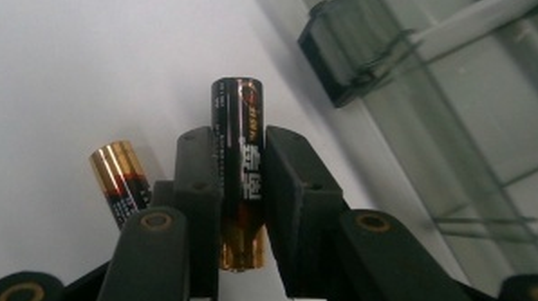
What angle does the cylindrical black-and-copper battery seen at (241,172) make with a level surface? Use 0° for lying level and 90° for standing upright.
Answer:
3 degrees
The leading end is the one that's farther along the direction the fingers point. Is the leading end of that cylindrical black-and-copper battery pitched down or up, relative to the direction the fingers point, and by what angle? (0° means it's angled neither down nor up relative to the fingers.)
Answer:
up by 65 degrees
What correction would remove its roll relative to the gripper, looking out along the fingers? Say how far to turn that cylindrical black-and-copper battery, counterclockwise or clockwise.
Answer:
turn it clockwise by 2 degrees
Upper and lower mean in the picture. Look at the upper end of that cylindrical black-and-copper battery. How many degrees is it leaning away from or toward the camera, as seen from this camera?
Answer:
away by 3 degrees
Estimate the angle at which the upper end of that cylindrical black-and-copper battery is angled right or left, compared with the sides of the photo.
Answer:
left by 2 degrees
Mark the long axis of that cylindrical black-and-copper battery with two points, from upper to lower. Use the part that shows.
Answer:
(237,77) and (244,271)
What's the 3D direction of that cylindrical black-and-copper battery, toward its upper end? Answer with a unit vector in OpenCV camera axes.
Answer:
[-0.04, -0.99, 0.10]
